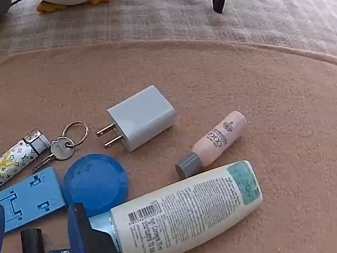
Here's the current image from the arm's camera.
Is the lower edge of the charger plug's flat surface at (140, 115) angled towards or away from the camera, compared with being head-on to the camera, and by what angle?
32 deg towards
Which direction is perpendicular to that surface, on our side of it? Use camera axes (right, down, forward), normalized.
(0.11, -0.50, -0.86)
